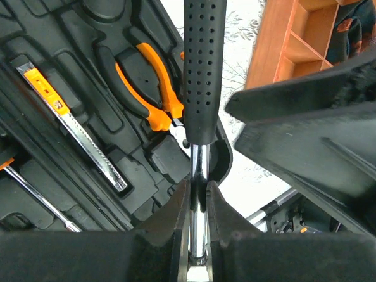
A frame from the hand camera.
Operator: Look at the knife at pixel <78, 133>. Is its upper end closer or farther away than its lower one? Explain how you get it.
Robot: Ends: upper <23, 63>; lower <124, 189>
Axis, lower to upper (right, down, forward): [-0.45, -0.80, -0.39]
Result: Closer.
